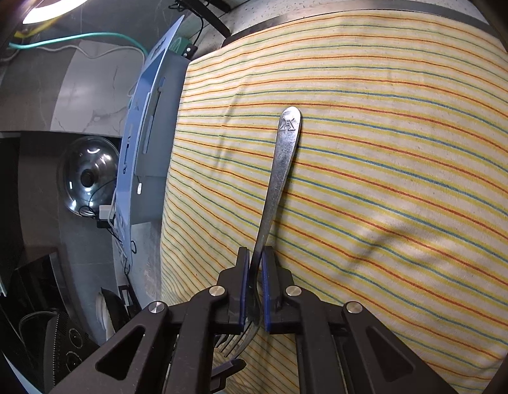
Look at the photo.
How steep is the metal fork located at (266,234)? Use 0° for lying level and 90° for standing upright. 2°.
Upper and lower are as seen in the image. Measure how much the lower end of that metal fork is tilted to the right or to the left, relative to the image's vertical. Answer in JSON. {"direction": "left", "degrees": 10}
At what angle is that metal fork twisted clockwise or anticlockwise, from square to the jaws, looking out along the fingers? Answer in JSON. {"direction": "clockwise", "degrees": 9}
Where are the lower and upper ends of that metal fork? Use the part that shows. (240,360) and (287,105)
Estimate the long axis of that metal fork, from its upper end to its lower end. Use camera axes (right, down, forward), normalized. [-0.16, 0.98, 0.06]
